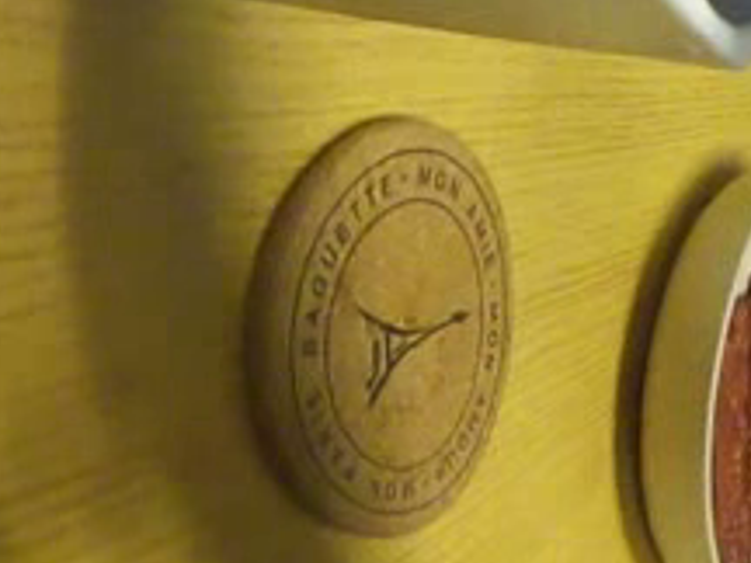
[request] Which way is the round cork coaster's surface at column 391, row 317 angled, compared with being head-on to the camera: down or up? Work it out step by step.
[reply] Normal (right, down, forward): x=0.81, y=0.10, z=-0.58
Result: Down
